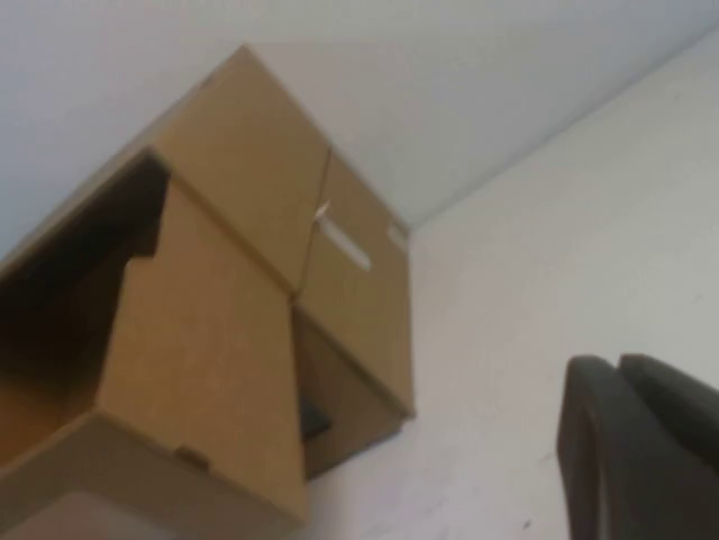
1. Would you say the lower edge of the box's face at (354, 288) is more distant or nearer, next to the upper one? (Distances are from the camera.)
Nearer
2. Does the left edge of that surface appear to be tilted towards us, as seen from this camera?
Yep
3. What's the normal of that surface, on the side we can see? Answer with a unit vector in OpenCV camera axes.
[0.78, -0.52, -0.35]
